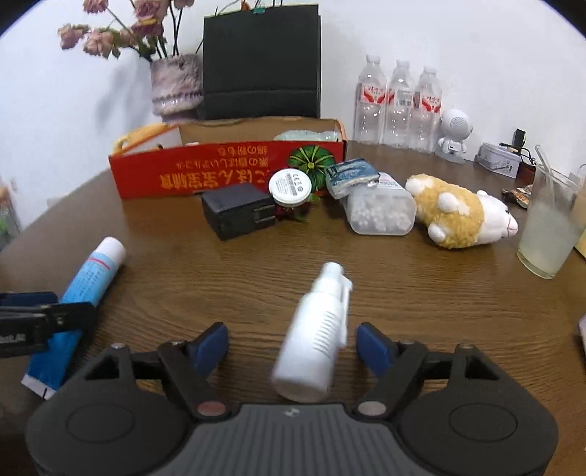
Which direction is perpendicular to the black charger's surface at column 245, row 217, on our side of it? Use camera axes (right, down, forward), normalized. (0.52, 0.42, -0.74)
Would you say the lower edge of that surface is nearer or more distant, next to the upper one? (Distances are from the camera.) More distant.
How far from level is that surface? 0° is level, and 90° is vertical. 88°.
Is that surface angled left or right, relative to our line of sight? Right.
